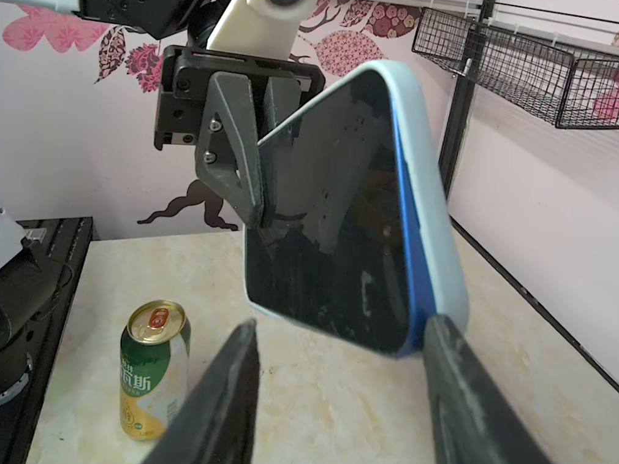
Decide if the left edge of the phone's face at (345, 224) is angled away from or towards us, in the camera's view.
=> Away.
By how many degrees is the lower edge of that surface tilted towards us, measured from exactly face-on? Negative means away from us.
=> -5
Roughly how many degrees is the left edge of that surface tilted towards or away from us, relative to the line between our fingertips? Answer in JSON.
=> {"direction": "away", "degrees": 64}
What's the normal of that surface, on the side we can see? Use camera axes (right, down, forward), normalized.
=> (-0.92, 0.04, -0.38)
